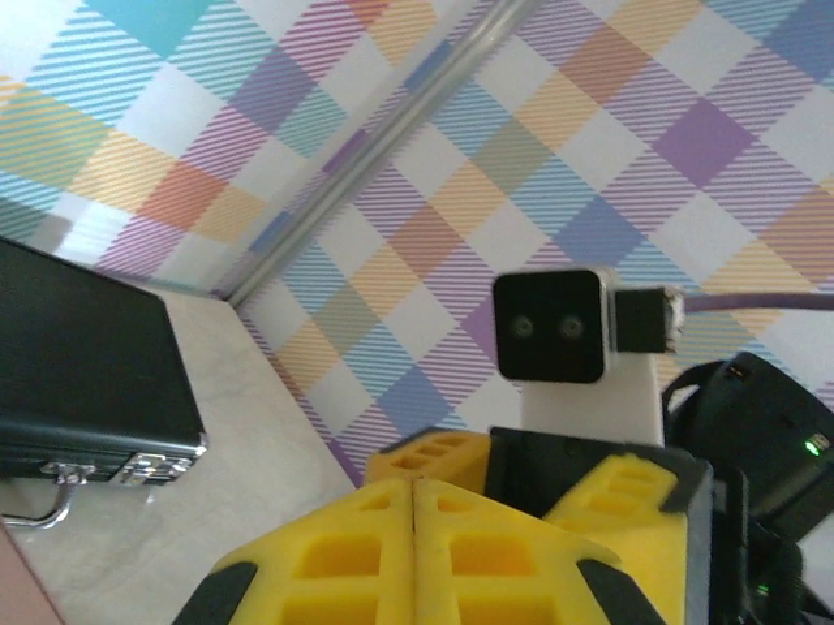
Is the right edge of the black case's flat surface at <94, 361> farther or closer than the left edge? farther
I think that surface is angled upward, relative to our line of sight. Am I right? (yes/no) yes
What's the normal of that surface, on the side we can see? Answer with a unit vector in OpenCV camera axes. [0.73, -0.66, -0.18]
